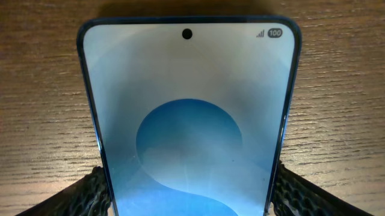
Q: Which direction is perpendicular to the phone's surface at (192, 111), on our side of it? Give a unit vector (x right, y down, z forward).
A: x=-0.01, y=0.40, z=-0.92
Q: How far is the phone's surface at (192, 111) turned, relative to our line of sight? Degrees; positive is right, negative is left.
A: -1
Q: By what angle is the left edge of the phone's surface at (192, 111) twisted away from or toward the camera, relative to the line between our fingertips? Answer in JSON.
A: {"direction": "none", "degrees": 0}
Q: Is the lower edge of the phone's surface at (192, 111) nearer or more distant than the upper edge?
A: more distant
